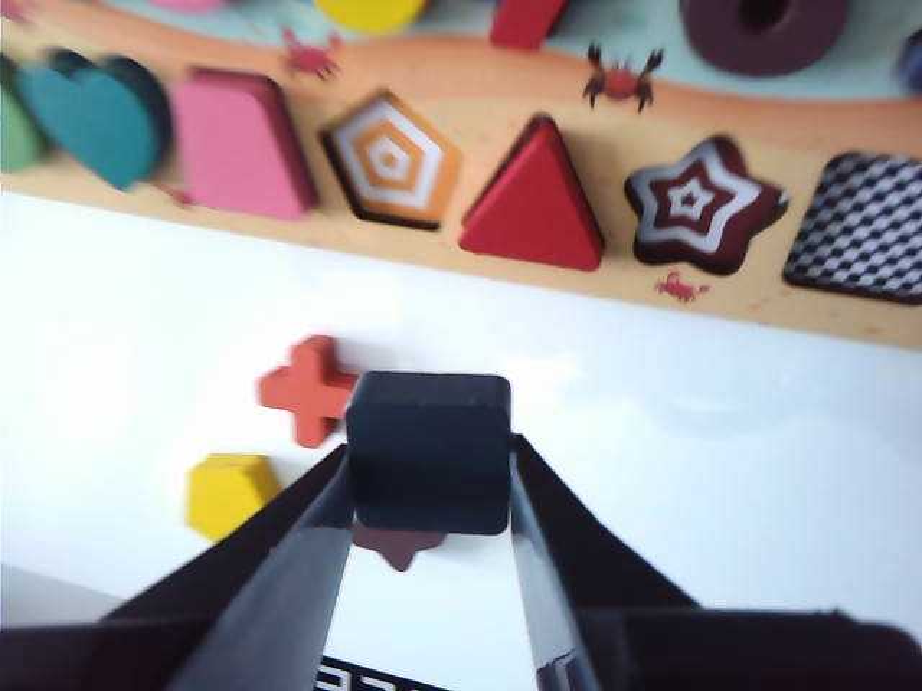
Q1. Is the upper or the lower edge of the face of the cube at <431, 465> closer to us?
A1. Upper.

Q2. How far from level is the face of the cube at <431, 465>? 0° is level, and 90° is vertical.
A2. 7 degrees.

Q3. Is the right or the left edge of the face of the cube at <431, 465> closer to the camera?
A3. Right.

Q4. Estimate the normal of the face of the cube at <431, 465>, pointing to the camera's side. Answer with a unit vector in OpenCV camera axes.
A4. (-0.13, 0.41, -0.90)

